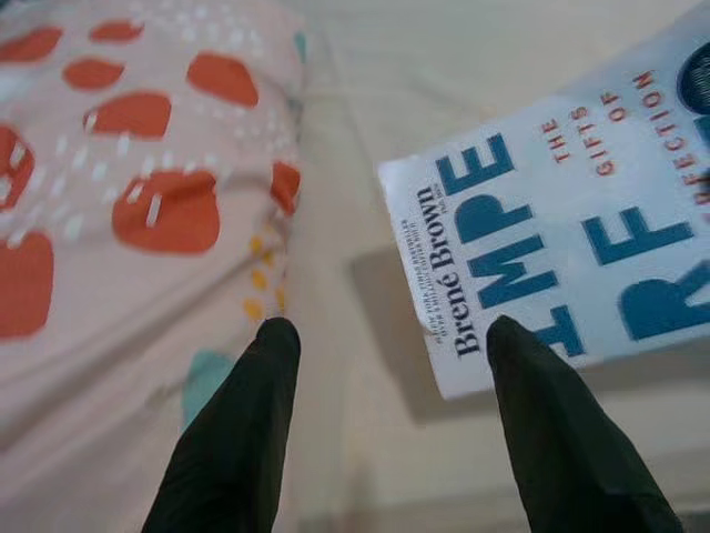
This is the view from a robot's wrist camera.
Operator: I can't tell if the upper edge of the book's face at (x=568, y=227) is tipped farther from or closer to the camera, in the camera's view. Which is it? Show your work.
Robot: Normal (right, down, forward): (-0.51, -0.18, -0.84)
Result: Farther
